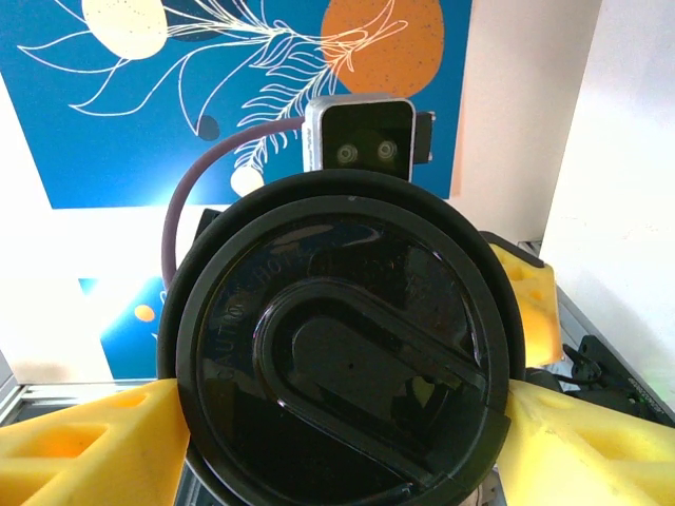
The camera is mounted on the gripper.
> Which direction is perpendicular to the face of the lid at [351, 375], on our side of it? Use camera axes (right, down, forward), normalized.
(-0.08, -0.05, -1.00)
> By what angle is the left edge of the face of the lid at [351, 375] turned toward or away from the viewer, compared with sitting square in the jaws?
4° away from the viewer
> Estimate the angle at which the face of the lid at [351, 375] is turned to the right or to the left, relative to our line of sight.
3° to the left
